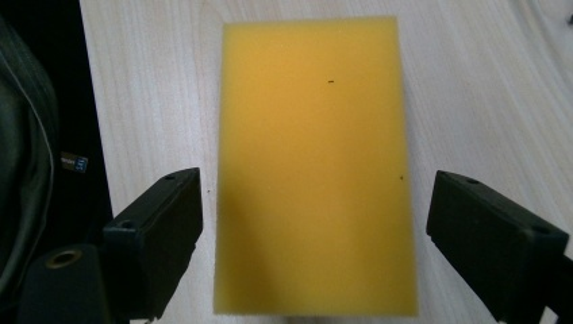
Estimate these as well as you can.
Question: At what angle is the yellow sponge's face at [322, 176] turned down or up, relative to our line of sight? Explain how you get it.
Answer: Normal (right, down, forward): (-0.07, -0.16, -0.98)
Result: up by 6 degrees

